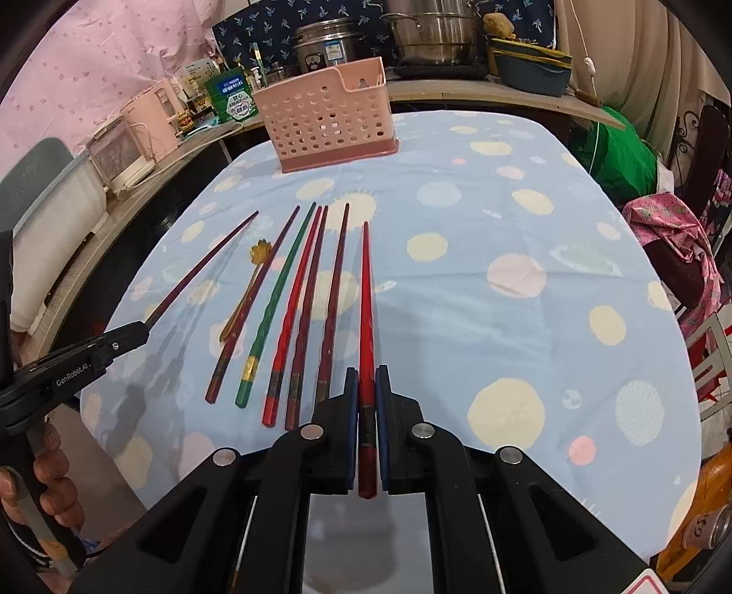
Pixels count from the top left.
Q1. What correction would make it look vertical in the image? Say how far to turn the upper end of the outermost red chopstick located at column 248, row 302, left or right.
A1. turn it left by 25 degrees

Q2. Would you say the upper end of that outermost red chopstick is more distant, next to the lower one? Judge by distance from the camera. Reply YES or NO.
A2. YES

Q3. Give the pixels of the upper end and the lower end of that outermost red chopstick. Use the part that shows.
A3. column 298, row 206 and column 208, row 402

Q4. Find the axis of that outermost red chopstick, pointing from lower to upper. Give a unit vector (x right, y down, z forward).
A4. x=0.18, y=-0.80, z=0.57

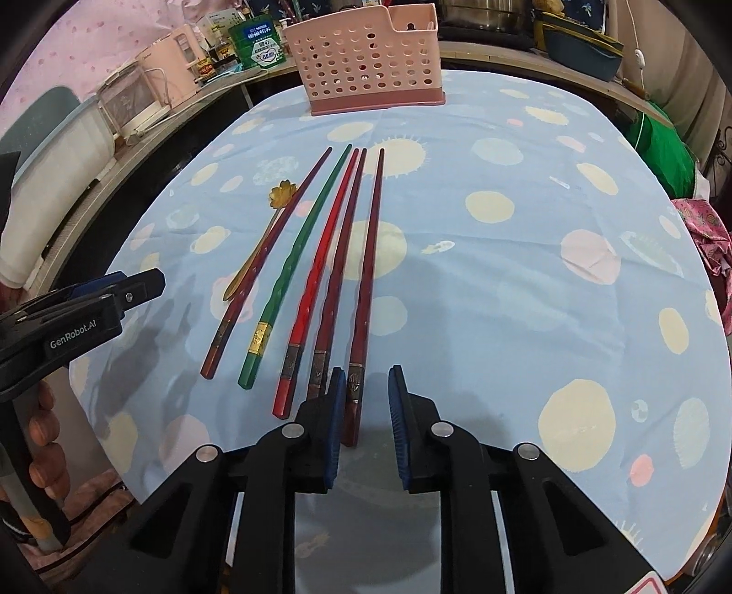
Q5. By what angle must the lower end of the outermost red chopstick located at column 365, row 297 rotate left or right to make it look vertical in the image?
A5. turn it right by 6 degrees

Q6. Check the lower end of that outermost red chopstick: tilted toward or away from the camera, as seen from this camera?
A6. toward

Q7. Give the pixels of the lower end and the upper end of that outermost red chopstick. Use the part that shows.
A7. column 348, row 446 and column 382, row 148

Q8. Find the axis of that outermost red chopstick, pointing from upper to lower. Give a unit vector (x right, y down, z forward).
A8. x=-0.09, y=0.85, z=-0.52

